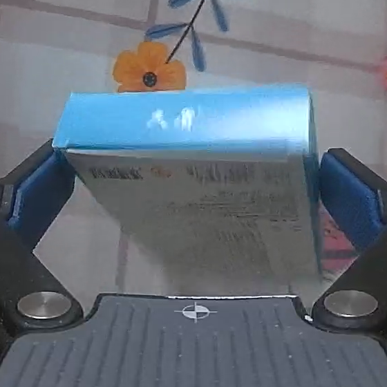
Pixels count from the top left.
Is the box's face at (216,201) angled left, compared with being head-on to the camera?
yes

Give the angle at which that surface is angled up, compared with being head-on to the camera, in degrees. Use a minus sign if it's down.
-54

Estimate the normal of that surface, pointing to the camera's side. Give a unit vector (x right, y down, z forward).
[-0.14, 0.79, -0.59]

